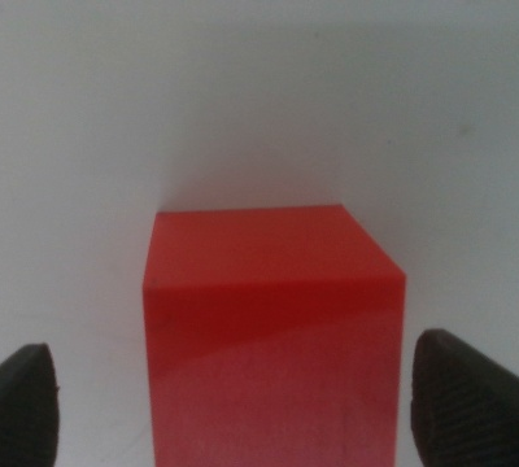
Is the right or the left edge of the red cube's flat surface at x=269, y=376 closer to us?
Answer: left
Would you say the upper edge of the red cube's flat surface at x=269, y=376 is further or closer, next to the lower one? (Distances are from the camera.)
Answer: closer
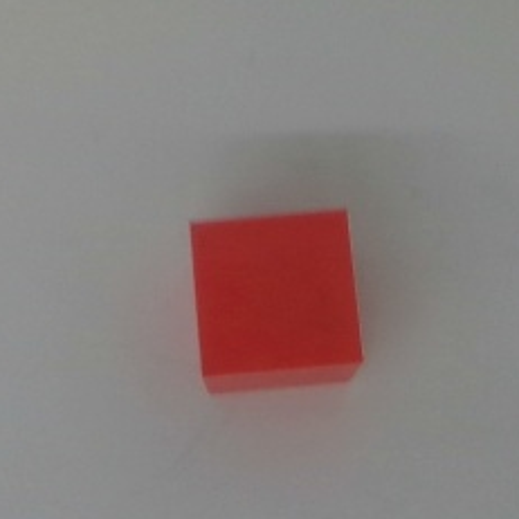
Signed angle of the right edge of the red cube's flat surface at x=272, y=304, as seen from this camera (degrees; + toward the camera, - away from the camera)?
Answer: -1
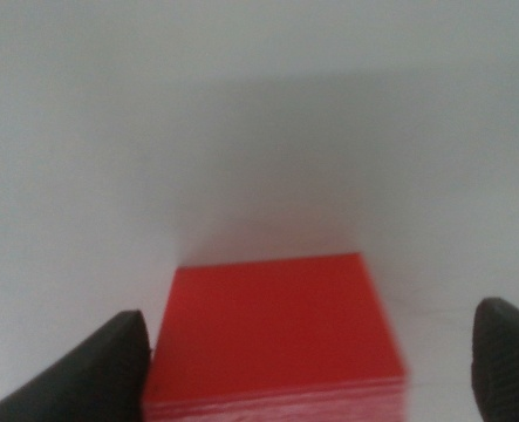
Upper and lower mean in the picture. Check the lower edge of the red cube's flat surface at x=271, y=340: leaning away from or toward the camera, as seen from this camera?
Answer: toward
